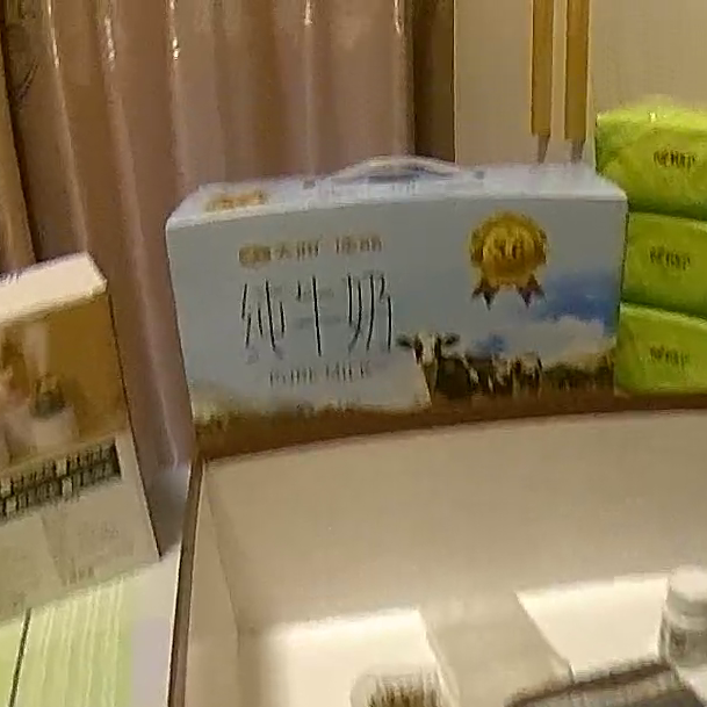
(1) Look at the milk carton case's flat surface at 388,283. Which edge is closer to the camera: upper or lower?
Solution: the upper edge
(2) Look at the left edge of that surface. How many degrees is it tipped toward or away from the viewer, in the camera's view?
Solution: toward the viewer by 3 deg
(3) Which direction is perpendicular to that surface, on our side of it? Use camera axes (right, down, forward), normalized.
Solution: (0.01, 0.32, -0.95)
